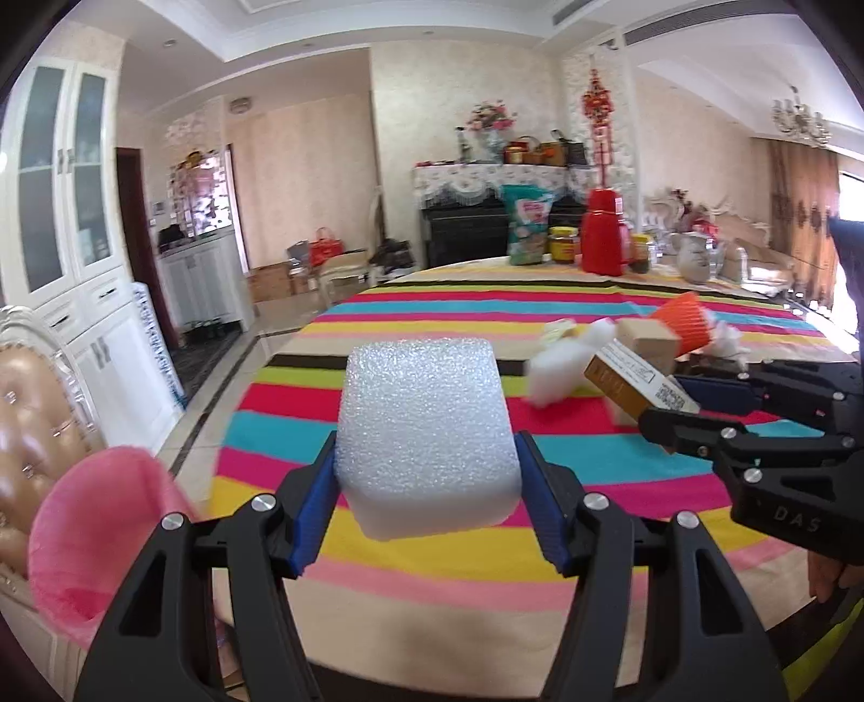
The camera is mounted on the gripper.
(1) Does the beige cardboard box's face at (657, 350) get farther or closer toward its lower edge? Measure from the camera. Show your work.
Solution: Normal (right, down, forward): [-0.19, 0.39, -0.90]
Result: farther
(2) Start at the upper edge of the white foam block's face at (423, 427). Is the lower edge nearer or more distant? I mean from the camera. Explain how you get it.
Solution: Normal (right, down, forward): [0.02, -0.65, -0.76]
Result: nearer
